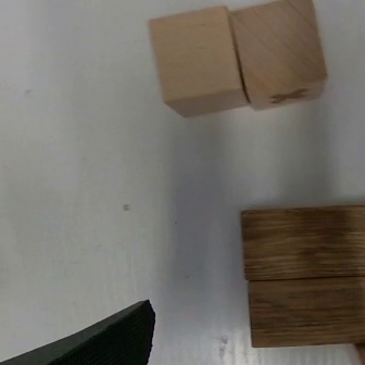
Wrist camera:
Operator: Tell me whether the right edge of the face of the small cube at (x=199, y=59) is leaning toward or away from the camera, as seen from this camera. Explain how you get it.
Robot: Normal (right, down, forward): (-0.26, -0.01, -0.97)
Result: toward
